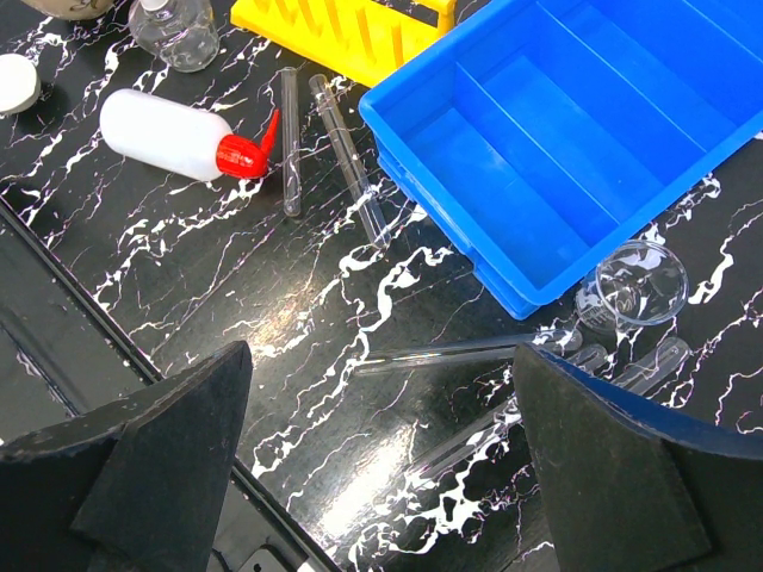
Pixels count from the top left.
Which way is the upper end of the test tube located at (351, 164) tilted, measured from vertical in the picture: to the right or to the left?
Left
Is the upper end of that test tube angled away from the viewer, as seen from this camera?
Yes
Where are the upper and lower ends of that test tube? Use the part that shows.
(315, 75) and (383, 246)
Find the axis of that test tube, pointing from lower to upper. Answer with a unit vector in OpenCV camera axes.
x=-0.35, y=-0.90, z=0.28
